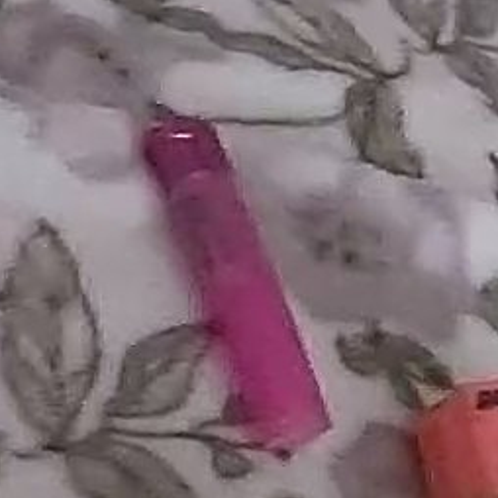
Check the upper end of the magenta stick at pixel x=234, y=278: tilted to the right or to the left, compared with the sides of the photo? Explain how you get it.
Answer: Ends: upper x=167, y=107; lower x=293, y=451
Result: left
